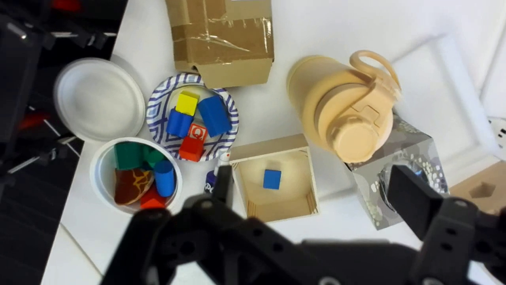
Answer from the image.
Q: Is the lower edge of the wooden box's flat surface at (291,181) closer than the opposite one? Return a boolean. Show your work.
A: Normal (right, down, forward): (-0.05, 0.32, -0.94)
Result: false
